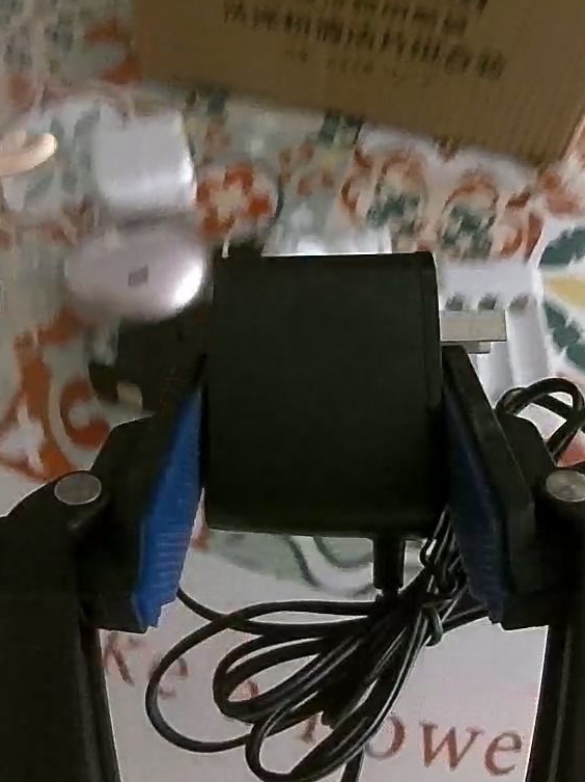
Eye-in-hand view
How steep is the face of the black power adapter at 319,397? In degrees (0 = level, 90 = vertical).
16°
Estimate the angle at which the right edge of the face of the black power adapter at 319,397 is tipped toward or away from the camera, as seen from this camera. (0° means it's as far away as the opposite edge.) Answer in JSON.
{"direction": "toward", "degrees": 2}
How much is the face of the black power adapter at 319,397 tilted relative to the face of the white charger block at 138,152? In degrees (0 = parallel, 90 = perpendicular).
15°
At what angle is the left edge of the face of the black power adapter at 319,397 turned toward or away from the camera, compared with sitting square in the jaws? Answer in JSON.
{"direction": "away", "degrees": 2}
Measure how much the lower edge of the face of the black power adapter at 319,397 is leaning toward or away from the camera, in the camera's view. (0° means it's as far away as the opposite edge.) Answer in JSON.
{"direction": "toward", "degrees": 7}
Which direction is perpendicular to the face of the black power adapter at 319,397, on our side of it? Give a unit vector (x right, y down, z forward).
(-0.07, -0.13, -0.99)
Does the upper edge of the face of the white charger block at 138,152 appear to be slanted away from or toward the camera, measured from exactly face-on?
away
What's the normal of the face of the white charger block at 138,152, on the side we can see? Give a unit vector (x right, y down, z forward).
(-0.01, -0.38, -0.93)
